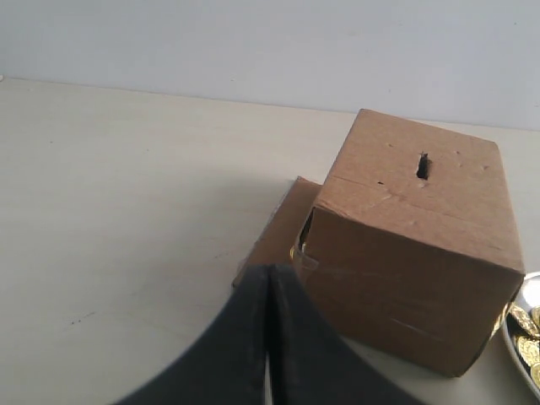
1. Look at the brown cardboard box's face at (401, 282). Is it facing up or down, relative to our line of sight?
Down.
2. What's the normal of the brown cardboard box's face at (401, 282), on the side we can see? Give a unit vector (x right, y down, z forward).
x=-0.33, y=0.50, z=-0.80
